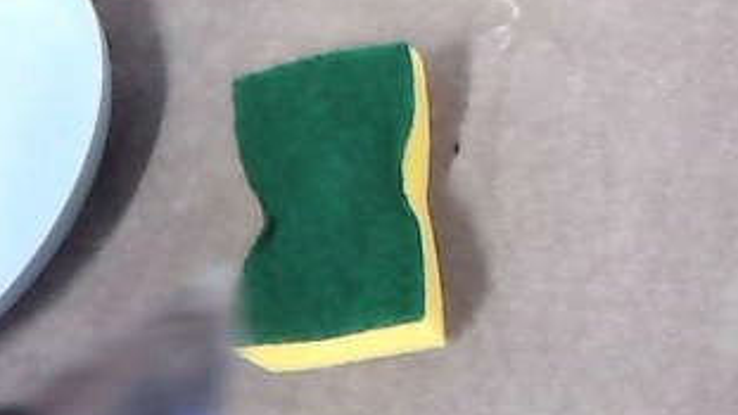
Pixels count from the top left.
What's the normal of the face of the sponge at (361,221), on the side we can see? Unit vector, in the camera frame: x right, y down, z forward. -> x=-0.39, y=-0.26, z=-0.88
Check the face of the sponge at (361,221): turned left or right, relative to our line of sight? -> Left
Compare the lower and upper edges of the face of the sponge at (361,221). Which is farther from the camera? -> The upper edge
